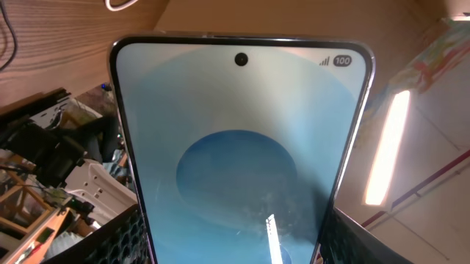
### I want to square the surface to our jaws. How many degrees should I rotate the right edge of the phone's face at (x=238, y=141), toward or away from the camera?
0°

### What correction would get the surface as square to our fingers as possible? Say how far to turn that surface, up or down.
0°

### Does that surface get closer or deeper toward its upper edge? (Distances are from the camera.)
Closer

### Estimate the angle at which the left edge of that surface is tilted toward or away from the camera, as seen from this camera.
Toward the camera by 1°

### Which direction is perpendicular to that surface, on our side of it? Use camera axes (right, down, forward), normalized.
x=0.00, y=0.44, z=-0.90

